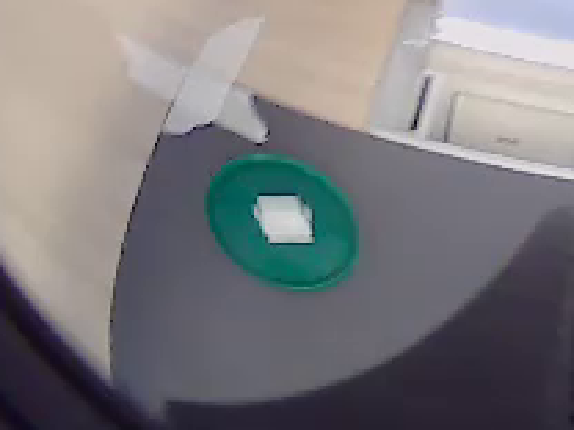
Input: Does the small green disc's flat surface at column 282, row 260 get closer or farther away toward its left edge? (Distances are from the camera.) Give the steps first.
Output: Normal (right, down, forward): [-0.16, -0.43, -0.89]
Result: Farther away
